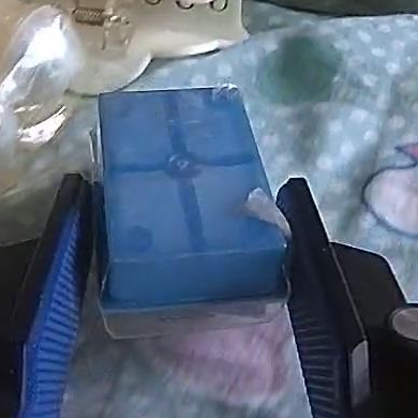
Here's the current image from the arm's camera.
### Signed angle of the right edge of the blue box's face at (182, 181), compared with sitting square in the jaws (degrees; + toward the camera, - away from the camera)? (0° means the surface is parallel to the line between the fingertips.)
1

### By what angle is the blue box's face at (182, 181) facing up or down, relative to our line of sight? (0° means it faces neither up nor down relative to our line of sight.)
up by 38 degrees

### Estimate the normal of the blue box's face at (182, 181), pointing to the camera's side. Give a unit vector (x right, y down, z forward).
x=0.01, y=-0.58, z=-0.82

